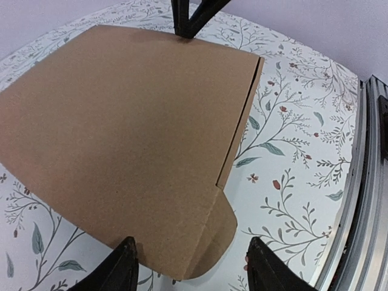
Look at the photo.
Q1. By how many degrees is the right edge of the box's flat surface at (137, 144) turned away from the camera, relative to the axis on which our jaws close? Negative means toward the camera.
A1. 3

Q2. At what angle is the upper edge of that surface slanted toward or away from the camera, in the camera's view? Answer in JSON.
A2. {"direction": "away", "degrees": 36}

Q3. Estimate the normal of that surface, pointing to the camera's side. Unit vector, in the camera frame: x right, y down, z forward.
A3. (0.06, -0.58, -0.81)

